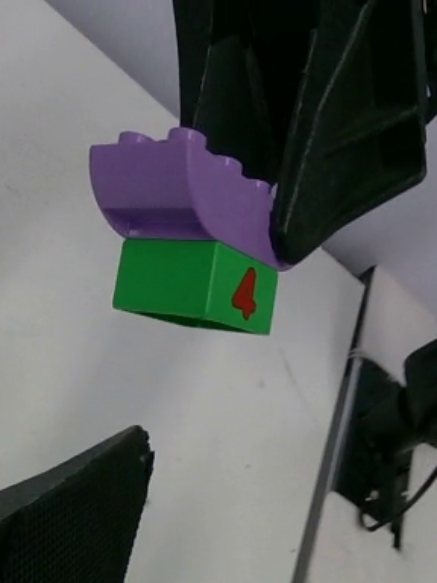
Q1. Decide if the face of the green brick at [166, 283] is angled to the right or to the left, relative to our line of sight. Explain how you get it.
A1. Normal (right, down, forward): [-0.53, -0.09, -0.85]
Result: To the left.

